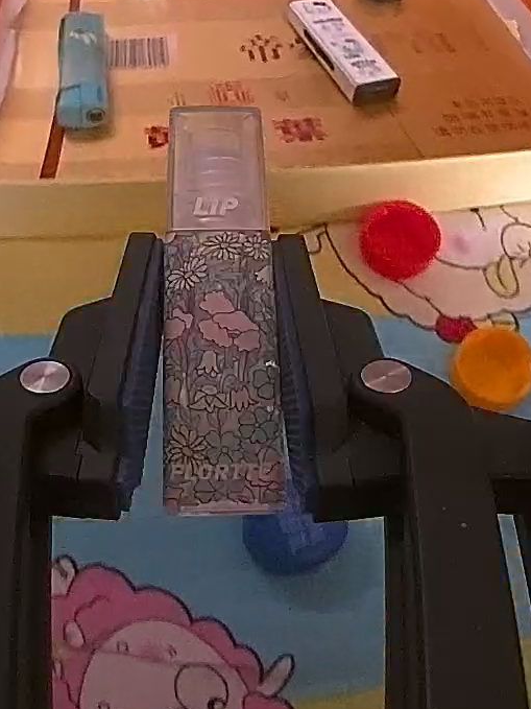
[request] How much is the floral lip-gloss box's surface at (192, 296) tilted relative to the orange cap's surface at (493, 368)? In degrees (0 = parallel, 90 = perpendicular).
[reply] 2 degrees
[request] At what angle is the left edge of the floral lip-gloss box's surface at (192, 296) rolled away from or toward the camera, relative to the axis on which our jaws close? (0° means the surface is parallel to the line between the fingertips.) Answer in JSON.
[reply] {"direction": "toward", "degrees": 1}
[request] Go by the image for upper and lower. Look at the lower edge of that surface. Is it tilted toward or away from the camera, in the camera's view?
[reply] Toward
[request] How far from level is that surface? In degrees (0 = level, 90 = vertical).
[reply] 9 degrees
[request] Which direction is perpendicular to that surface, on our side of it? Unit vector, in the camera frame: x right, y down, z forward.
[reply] x=0.09, y=-0.29, z=-0.95
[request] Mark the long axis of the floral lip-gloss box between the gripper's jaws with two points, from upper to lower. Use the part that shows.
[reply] (219, 107) and (220, 513)
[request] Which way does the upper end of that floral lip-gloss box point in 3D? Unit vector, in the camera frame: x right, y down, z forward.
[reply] x=-0.03, y=-0.96, z=0.27
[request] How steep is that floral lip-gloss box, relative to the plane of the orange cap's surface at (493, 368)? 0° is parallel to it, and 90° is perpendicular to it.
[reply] 2 degrees
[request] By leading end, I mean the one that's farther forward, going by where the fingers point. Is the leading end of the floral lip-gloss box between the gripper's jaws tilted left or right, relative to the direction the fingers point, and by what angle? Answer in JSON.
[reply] {"direction": "none", "degrees": 0}
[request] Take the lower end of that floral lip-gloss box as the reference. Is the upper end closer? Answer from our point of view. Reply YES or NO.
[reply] NO
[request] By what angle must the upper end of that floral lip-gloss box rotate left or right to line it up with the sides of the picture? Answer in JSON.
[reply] {"turn": "none", "degrees": 0}
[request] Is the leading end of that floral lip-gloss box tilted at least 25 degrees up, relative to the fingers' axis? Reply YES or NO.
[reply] YES
